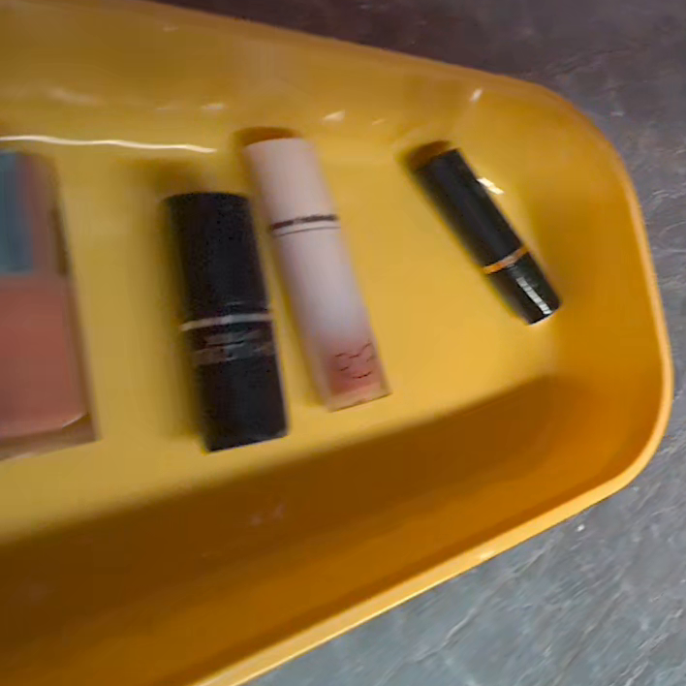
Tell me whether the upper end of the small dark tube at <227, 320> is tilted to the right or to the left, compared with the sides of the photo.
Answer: left
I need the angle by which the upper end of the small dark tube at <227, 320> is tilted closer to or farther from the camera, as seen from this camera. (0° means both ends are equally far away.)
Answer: 7 degrees farther
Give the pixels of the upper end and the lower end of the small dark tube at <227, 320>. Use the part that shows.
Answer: <209, 193> and <245, 444>
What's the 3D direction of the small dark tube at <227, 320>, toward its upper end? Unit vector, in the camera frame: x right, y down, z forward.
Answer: (-0.14, -0.99, 0.09)
